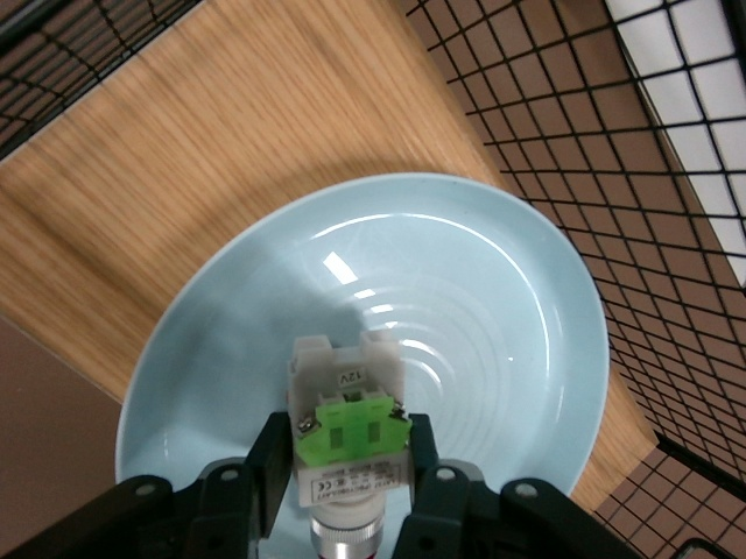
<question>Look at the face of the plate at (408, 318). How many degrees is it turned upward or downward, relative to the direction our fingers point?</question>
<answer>13° down</answer>
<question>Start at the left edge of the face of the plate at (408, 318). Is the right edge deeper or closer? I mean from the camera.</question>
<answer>Deeper</answer>
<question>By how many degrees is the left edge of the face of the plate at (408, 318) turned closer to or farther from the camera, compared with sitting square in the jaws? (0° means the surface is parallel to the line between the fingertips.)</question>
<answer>19° closer</answer>
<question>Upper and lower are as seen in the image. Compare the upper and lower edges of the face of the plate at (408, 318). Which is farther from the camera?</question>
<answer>Lower</answer>
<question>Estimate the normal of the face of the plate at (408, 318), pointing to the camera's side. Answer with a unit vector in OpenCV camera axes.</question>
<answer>x=0.32, y=0.27, z=-0.91</answer>
